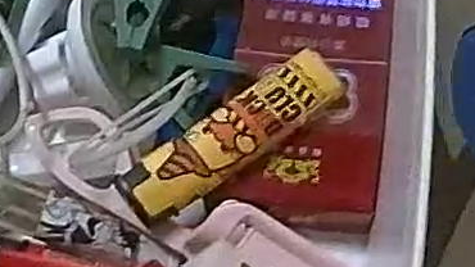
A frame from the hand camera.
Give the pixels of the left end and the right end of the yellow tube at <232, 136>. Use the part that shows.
<132, 203> and <329, 65>
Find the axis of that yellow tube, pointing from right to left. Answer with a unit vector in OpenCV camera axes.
(-0.78, 0.57, -0.25)
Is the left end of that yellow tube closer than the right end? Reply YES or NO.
YES
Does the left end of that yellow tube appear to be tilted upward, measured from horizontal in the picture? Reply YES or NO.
NO
